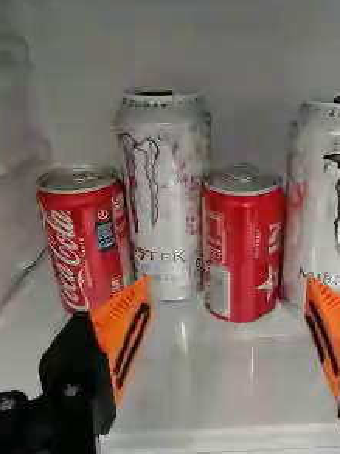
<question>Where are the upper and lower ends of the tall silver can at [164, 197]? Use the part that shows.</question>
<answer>[155, 90] and [172, 299]</answer>
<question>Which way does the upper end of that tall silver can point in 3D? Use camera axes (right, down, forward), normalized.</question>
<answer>[-0.07, -0.89, -0.44]</answer>
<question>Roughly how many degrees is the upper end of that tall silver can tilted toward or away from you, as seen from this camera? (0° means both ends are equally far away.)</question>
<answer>23° toward me</answer>
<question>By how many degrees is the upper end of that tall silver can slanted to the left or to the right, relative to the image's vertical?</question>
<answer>5° to the left</answer>
